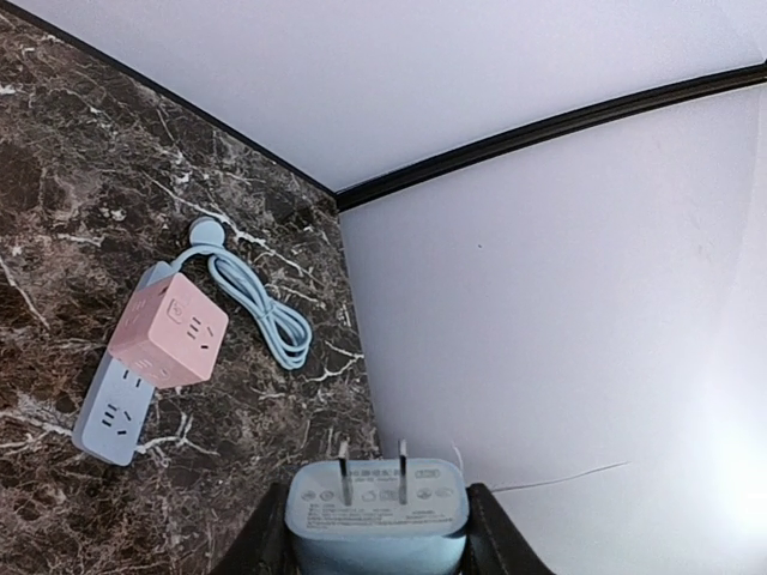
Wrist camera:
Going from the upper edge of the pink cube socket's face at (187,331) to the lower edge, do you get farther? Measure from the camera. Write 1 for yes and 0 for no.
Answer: 0
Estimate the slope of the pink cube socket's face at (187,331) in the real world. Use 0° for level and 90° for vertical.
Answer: 1 degree
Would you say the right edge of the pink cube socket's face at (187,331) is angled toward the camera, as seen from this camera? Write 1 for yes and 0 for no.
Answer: 0
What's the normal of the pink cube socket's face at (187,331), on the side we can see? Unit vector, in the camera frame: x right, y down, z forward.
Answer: x=0.90, y=-0.25, z=-0.36
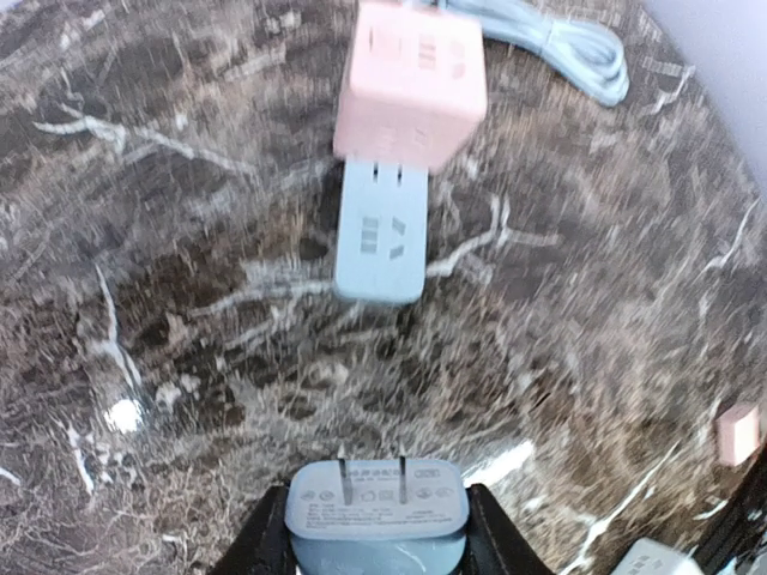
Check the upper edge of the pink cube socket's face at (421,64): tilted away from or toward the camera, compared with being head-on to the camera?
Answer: away
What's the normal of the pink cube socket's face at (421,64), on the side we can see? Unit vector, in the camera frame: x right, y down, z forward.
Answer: x=0.22, y=-0.15, z=-0.96
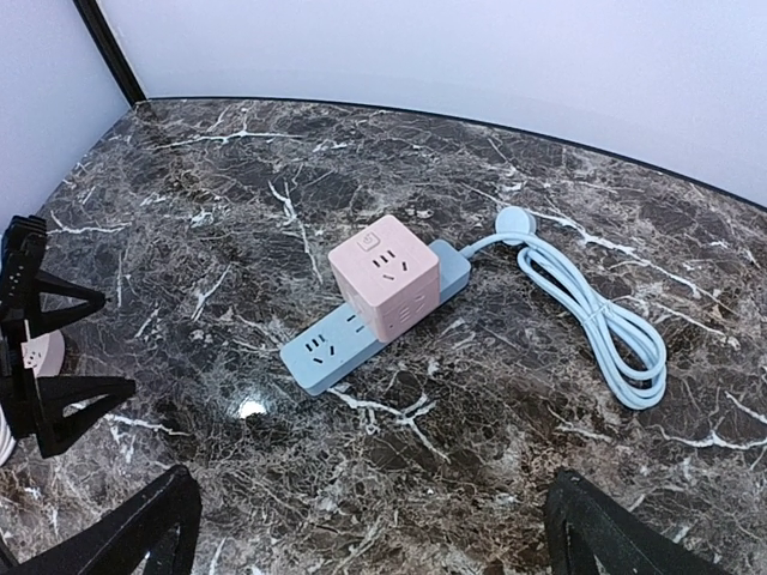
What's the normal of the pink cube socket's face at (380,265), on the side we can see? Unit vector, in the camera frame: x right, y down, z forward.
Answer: x=-0.11, y=-0.51, z=-0.85
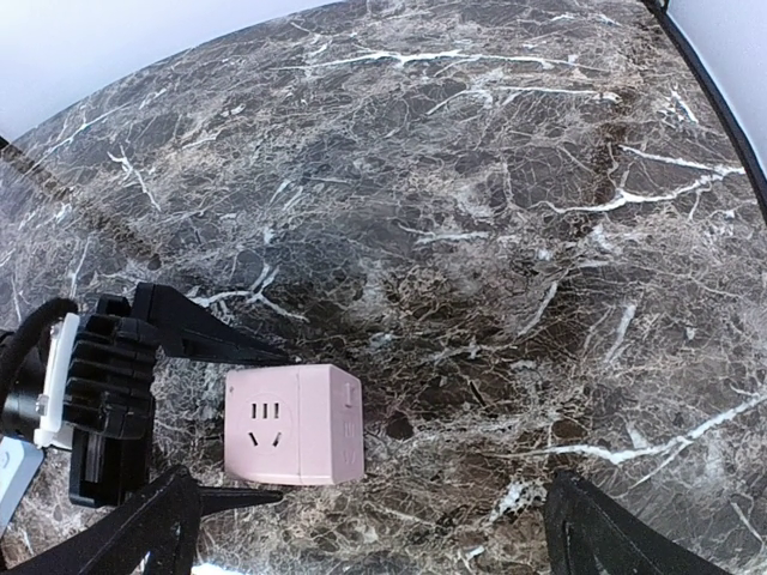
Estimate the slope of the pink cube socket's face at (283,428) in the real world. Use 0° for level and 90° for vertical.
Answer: 1 degree
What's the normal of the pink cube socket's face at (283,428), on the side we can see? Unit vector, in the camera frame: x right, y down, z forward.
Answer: x=-0.22, y=-0.35, z=-0.91
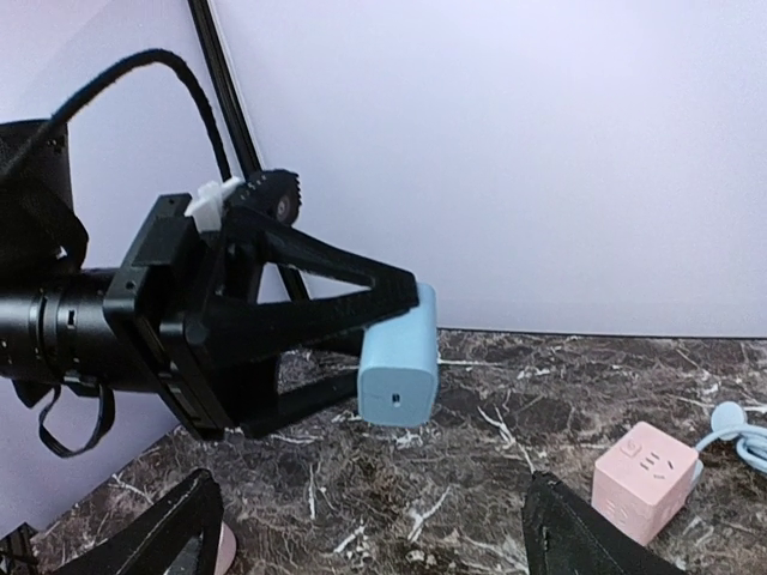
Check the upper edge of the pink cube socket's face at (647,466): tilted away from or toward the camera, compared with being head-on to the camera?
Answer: away
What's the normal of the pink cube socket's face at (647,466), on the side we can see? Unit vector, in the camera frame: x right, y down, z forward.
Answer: x=-0.29, y=-0.88, z=-0.37
